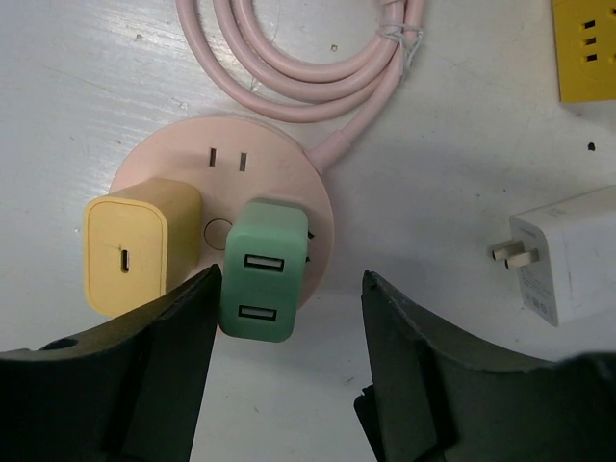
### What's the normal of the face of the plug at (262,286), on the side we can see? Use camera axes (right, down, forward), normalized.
[0.02, 0.27, -0.96]

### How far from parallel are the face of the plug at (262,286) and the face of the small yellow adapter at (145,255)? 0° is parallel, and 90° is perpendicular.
1 deg

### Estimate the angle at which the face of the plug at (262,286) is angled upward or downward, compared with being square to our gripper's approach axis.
34 deg up

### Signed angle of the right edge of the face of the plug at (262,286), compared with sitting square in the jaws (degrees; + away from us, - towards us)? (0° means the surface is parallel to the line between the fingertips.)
1

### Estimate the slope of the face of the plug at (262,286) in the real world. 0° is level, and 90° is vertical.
1 deg

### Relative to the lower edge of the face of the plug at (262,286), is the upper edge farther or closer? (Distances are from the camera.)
Closer

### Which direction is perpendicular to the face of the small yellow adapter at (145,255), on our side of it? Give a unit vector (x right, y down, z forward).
[0.04, 0.27, -0.96]

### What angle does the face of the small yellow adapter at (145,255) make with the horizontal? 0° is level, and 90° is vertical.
1 deg

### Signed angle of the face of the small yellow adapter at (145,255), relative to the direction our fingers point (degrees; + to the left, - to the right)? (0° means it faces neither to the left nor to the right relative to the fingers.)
-3

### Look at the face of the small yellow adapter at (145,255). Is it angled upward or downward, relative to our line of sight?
Down

